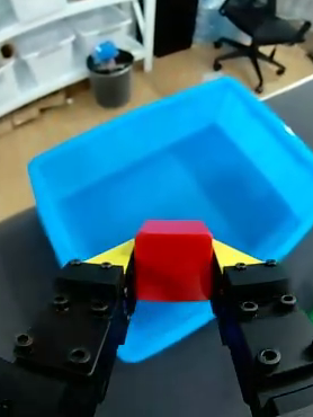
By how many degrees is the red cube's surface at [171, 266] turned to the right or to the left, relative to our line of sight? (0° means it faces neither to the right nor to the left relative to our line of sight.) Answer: 0 degrees.
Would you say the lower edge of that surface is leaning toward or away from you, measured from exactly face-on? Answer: Away.
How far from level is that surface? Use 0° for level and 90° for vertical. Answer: 28 degrees.
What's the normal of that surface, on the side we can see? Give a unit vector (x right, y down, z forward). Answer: (-0.06, 0.12, -0.99)
